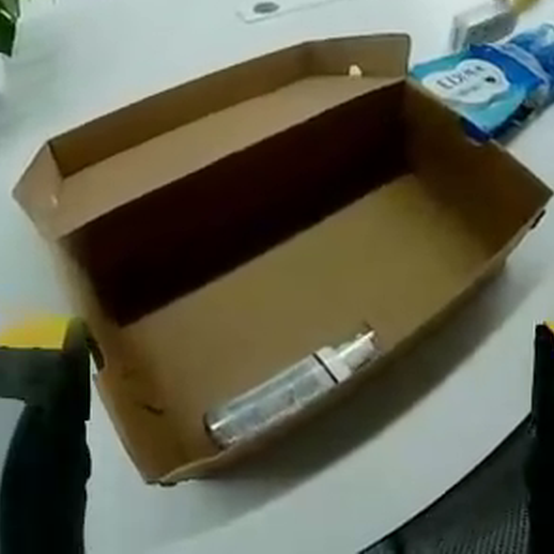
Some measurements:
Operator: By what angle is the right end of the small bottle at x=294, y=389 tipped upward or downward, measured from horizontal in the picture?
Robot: 30° up
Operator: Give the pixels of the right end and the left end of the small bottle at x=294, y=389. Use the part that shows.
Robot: x=377, y=336 and x=208, y=433
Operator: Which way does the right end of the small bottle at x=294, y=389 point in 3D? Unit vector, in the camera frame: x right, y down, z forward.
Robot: (0.86, -0.46, 0.23)
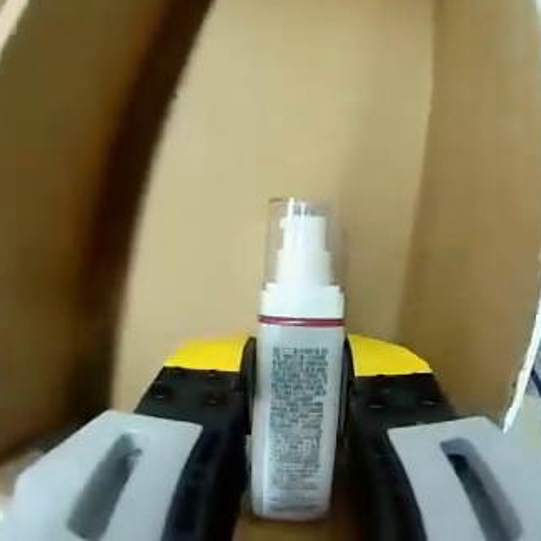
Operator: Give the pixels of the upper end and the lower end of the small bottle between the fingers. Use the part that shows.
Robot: x=302, y=199 and x=291, y=520
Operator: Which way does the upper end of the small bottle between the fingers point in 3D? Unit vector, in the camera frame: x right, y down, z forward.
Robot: (0.05, -0.99, 0.13)
